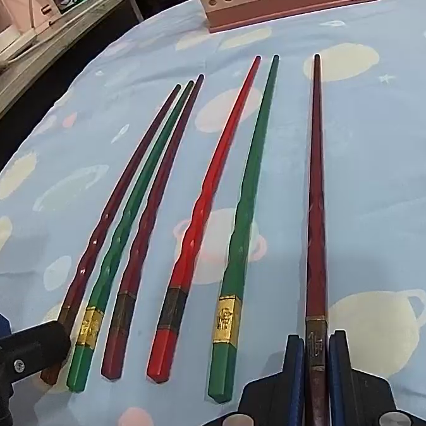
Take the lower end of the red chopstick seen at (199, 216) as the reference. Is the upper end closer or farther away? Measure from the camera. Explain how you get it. Ends: upper (259, 56); lower (155, 382)
Axis, lower to upper (right, down, forward): (0.22, -0.75, 0.62)
Result: farther away
